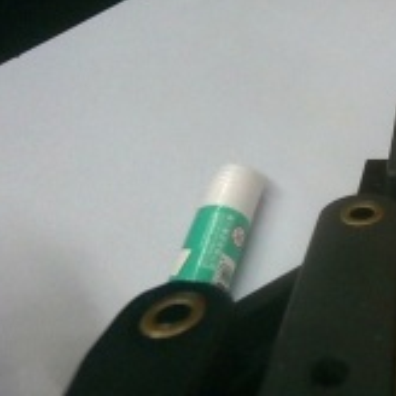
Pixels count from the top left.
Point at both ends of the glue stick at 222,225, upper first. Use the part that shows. 245,168 and 198,286
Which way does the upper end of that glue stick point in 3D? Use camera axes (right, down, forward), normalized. [0.32, -0.81, 0.49]
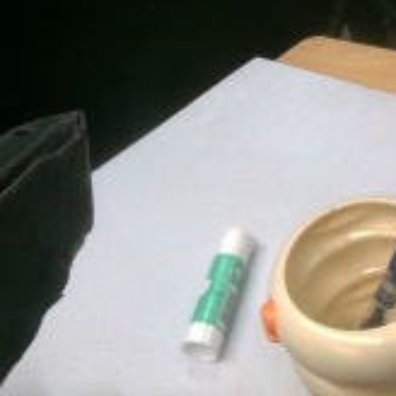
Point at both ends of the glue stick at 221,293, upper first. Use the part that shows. 243,231 and 198,359
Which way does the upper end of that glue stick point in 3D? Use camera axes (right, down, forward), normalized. [0.32, -0.70, 0.64]
